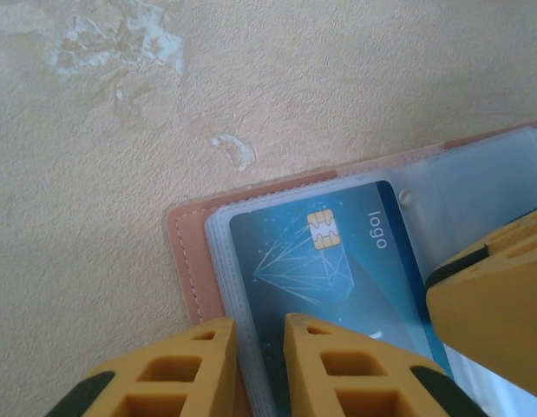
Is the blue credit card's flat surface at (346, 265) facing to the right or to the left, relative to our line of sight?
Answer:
to the right
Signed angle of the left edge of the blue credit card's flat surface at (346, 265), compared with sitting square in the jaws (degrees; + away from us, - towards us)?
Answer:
-9
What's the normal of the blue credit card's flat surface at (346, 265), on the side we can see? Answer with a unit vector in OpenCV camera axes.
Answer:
(0.19, -0.14, -0.97)
